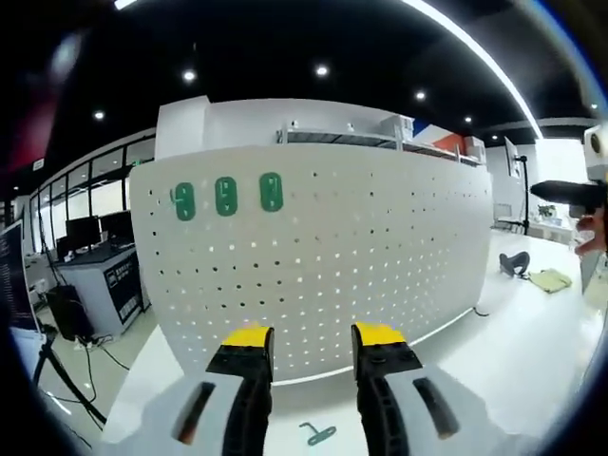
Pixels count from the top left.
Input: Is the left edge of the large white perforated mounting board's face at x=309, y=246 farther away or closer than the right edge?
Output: Closer
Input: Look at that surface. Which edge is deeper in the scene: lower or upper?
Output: Lower
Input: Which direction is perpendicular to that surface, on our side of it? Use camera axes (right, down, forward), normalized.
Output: (0.21, 0.14, -0.97)
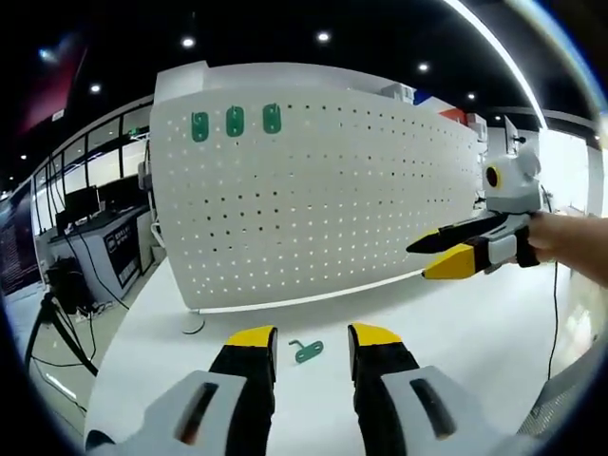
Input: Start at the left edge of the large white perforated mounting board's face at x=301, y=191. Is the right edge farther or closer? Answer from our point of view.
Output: Farther
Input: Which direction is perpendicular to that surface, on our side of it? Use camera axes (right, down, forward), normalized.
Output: (0.23, 0.31, -0.92)
